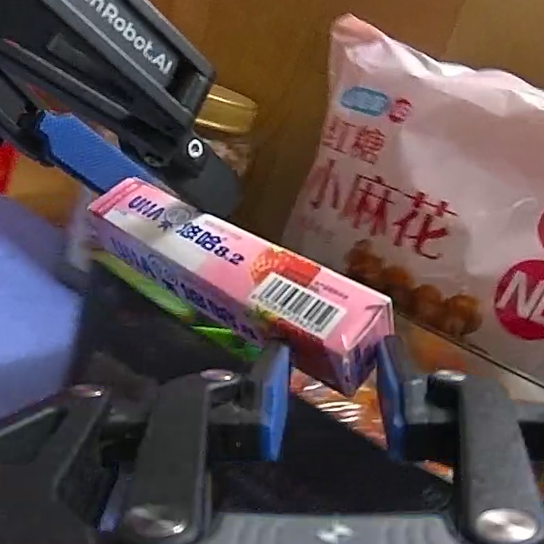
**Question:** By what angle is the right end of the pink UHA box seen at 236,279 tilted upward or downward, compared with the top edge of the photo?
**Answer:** Down by 30°.

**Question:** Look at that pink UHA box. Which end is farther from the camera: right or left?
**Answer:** Left.

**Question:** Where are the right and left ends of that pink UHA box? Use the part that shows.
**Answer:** 378,358 and 96,195

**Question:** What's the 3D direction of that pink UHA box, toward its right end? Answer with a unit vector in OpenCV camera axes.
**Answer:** (0.65, 0.34, -0.68)

